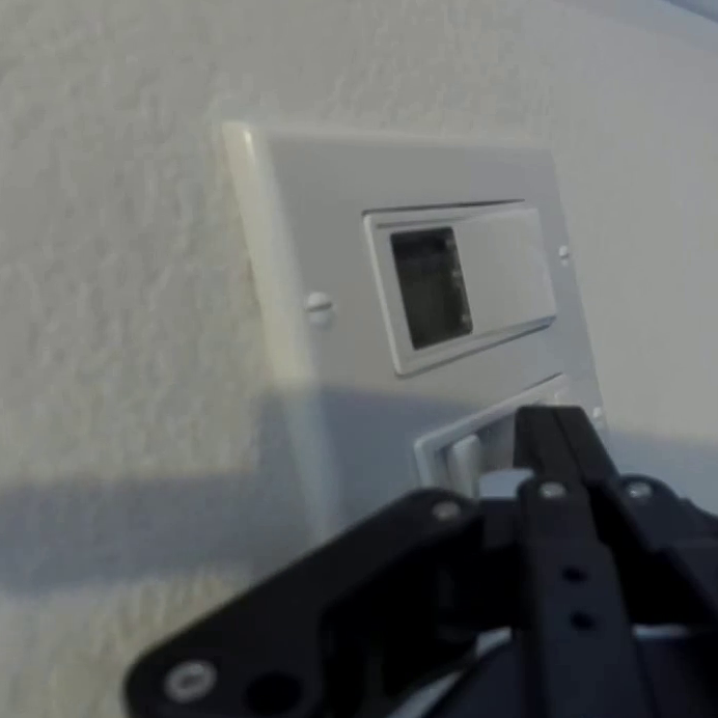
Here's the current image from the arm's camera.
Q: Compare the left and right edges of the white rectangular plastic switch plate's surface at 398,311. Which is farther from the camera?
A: the right edge
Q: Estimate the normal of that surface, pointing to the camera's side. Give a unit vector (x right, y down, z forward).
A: x=0.71, y=-0.11, z=-0.70
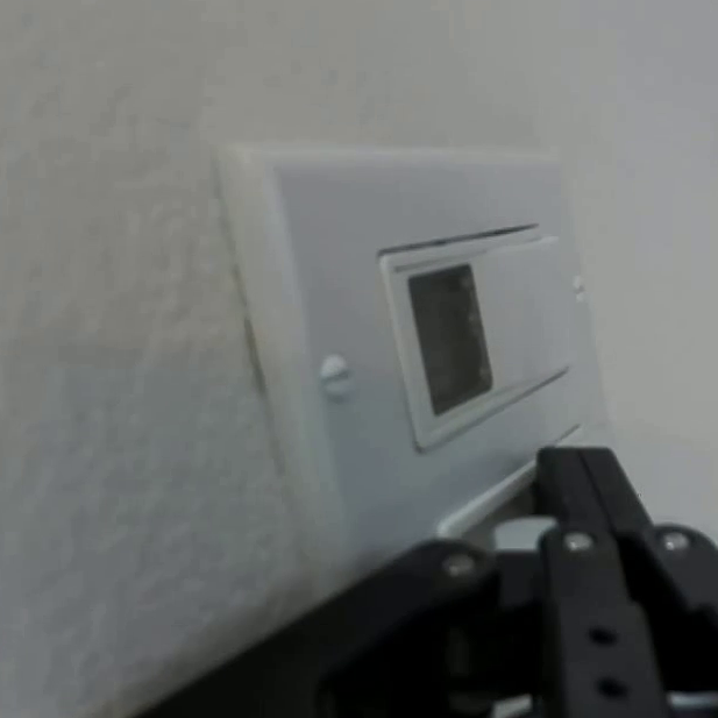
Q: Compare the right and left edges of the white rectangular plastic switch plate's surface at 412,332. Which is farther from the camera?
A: the right edge
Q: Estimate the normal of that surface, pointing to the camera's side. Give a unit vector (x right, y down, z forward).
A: x=0.78, y=-0.12, z=-0.62
